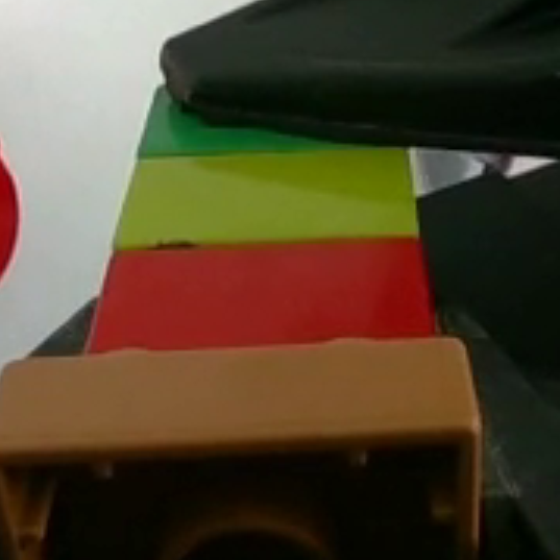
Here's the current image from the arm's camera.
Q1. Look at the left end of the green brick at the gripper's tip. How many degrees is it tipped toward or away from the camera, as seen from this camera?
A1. away from the camera by 1 deg

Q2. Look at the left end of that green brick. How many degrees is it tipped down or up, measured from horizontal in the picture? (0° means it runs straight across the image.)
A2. down by 2 deg

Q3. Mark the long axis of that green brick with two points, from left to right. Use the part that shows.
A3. 112,205 and 415,193

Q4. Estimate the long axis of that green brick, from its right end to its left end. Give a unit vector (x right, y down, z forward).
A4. x=-1.00, y=0.04, z=0.01

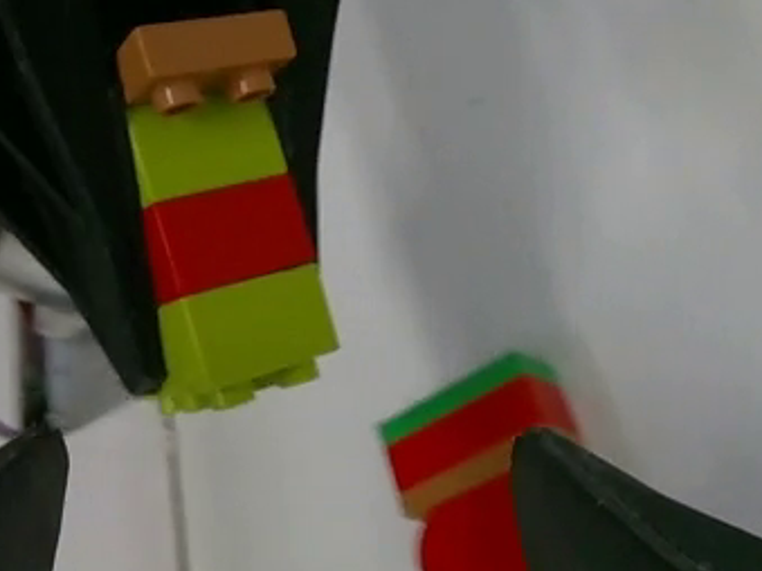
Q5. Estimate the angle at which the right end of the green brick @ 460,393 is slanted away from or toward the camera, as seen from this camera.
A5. toward the camera by 23 deg

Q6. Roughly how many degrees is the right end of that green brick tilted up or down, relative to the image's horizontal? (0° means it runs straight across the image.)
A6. up by 28 deg

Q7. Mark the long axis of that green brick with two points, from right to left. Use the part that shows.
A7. 541,349 and 381,435

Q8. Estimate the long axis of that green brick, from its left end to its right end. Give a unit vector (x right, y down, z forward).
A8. x=0.77, y=-0.50, z=-0.40

